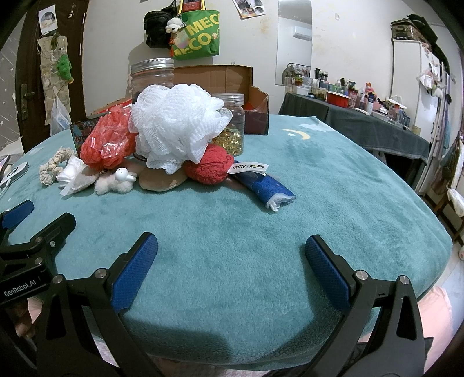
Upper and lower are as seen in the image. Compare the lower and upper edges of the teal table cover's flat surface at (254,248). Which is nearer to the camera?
Lower
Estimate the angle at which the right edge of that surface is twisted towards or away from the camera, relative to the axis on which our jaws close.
1 degree away
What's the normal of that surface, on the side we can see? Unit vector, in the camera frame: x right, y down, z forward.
[0.02, -0.83, -0.56]
